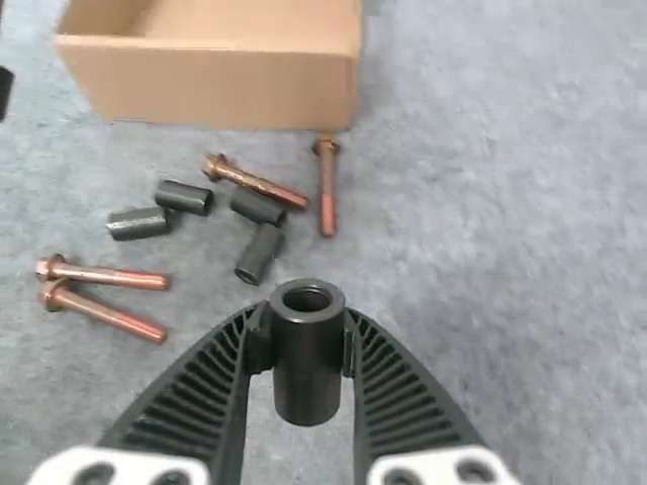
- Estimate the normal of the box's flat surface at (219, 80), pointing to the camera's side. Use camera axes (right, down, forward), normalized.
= [-0.07, 0.87, -0.49]
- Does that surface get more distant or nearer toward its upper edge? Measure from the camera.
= Nearer.
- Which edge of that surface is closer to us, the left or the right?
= The right edge.
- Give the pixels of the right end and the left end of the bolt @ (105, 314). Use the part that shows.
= (166, 337) and (39, 289)
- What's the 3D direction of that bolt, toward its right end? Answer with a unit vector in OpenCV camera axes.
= [0.94, 0.33, -0.12]
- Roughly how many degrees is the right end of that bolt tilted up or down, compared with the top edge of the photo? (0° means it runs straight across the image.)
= 21 degrees down.
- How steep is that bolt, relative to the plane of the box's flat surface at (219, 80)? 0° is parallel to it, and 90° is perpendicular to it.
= 16 degrees.
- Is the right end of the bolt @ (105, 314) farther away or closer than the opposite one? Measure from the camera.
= Closer.
